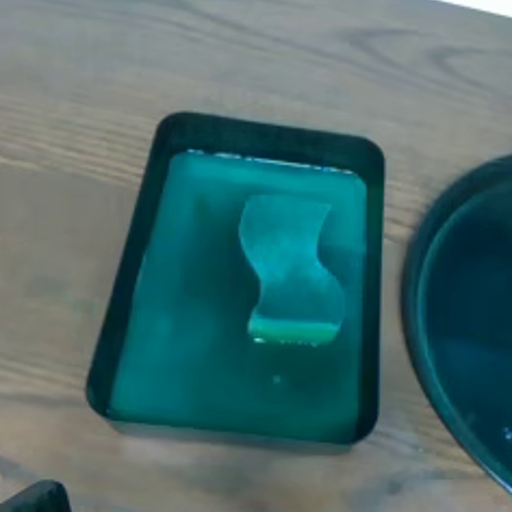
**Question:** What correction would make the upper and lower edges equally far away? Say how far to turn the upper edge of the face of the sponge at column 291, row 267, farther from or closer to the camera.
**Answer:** turn it closer to the camera by 34°

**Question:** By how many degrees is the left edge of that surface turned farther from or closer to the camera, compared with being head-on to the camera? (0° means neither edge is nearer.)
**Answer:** closer by 4°

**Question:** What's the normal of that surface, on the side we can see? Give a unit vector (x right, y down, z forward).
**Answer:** (0.01, -0.57, -0.82)

